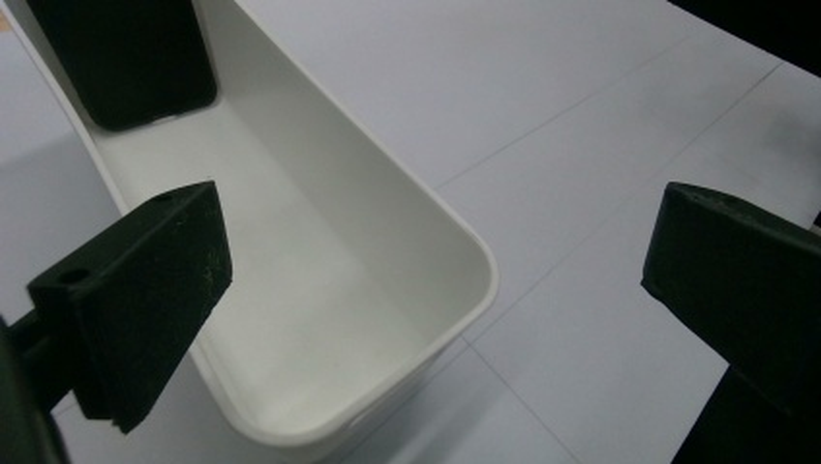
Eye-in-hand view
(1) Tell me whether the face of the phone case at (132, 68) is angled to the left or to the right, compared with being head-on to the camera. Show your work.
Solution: Normal (right, down, forward): [0.64, 0.56, -0.52]
Result: To the right.
